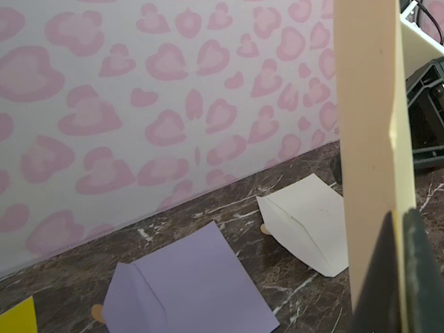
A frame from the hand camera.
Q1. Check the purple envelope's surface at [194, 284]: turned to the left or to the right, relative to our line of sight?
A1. Left.

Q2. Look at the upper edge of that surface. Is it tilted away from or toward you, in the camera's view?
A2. Away.

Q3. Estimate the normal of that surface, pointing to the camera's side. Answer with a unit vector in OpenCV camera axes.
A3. (-0.08, -0.85, -0.52)

